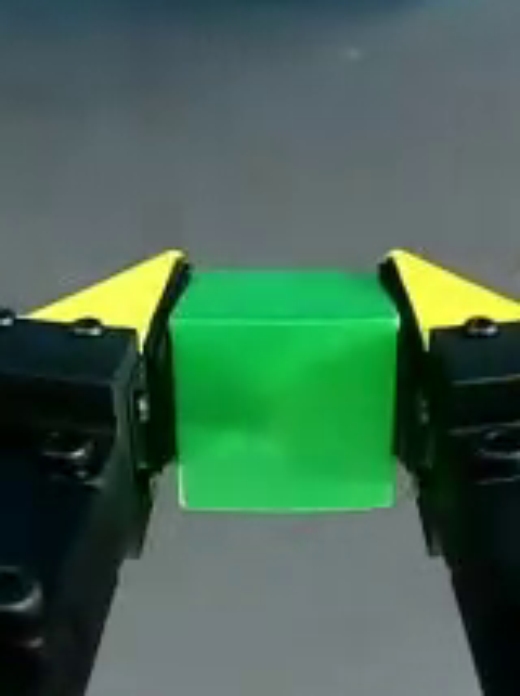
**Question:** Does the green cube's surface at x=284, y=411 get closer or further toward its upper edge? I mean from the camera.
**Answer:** closer

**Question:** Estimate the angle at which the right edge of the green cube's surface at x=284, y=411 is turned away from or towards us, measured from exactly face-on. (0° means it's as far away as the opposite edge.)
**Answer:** away from us by 2°

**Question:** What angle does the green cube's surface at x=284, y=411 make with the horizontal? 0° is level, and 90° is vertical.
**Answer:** 6°

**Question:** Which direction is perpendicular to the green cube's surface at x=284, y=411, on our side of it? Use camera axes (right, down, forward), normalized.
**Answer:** (0.00, 0.34, -0.94)

